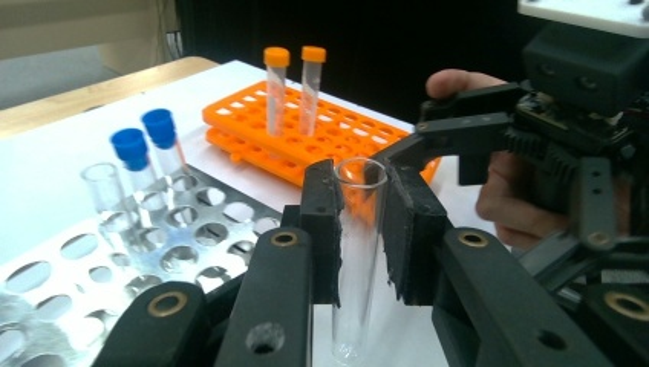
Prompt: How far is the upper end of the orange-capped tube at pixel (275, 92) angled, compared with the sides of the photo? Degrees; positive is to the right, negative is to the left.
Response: 3

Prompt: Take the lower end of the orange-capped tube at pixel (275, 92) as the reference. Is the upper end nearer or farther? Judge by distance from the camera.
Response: Nearer.

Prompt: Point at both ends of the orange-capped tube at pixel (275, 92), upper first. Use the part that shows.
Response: (277, 47) and (273, 135)

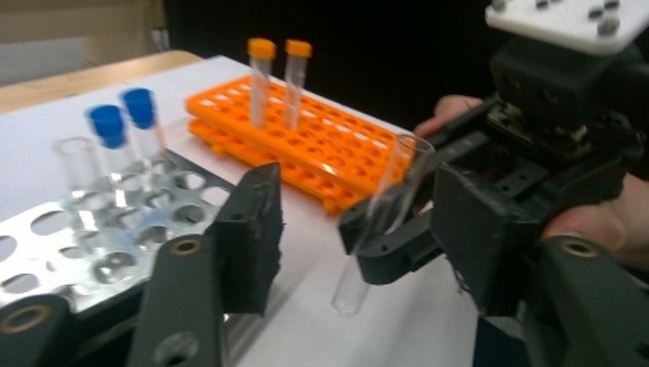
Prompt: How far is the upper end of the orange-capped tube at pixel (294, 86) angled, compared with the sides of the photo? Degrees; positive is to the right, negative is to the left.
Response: 6

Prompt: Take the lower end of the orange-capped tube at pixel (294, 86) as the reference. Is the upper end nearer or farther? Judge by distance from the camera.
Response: Nearer.

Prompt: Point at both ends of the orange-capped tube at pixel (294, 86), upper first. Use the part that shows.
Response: (299, 41) and (289, 128)

